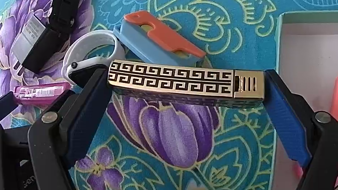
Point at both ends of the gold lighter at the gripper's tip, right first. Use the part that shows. (266, 89) and (107, 74)
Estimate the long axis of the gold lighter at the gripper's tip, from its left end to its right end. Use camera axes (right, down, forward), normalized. x=0.98, y=0.12, z=-0.13
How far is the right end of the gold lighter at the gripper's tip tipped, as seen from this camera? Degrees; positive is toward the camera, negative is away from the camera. 4
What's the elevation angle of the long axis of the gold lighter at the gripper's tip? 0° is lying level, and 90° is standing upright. 9°.
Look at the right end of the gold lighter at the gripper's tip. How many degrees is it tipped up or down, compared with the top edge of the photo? 5° down.
